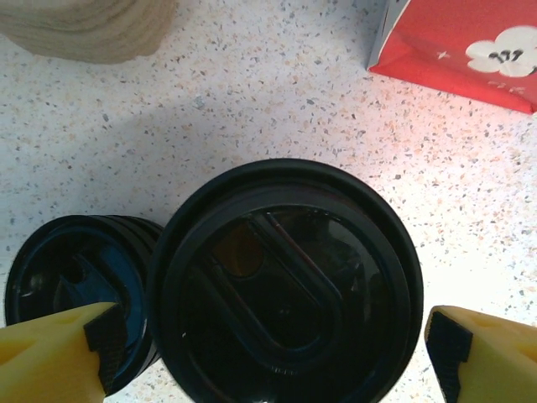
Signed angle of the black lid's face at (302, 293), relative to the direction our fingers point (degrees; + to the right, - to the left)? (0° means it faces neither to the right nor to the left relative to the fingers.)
3
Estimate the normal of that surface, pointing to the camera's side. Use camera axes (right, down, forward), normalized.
[0.02, 0.04, -1.00]
